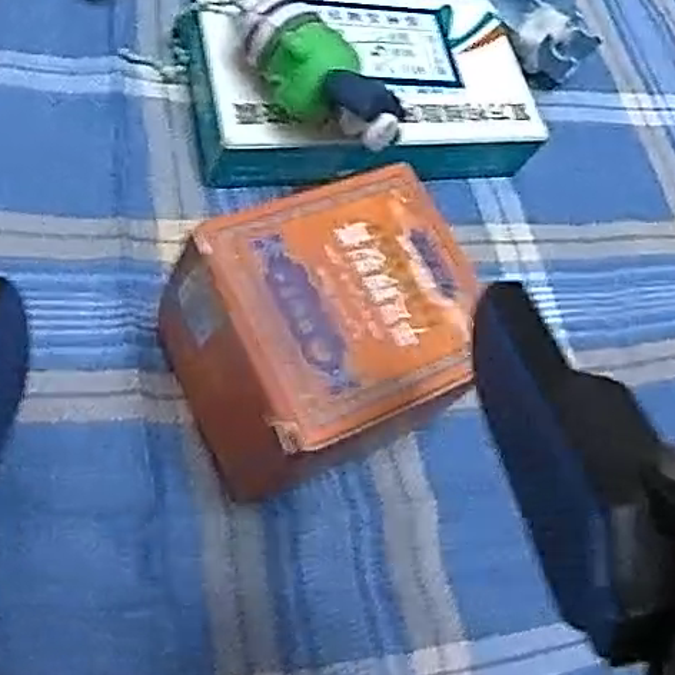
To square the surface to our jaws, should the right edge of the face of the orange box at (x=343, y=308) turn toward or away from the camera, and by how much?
Turn it 14 deg toward the camera.

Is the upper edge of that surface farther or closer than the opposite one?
Farther.

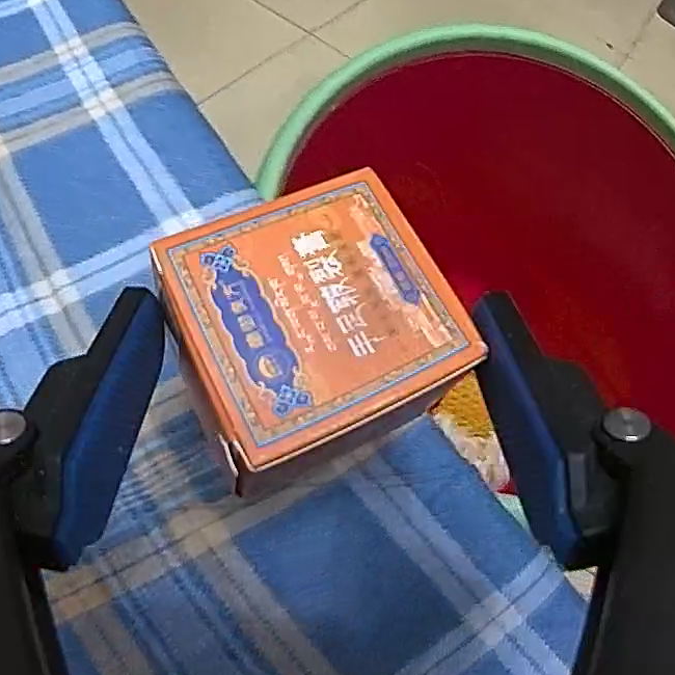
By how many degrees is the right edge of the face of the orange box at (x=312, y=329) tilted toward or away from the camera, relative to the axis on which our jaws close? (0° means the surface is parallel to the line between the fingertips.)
6 deg away from the camera.

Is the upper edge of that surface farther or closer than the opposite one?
Farther.

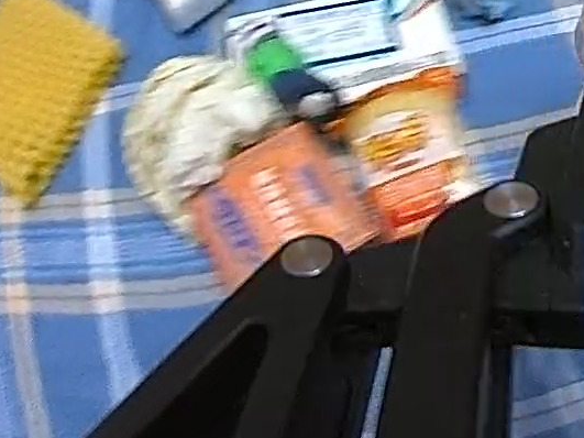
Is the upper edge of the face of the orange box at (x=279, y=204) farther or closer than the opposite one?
Farther.

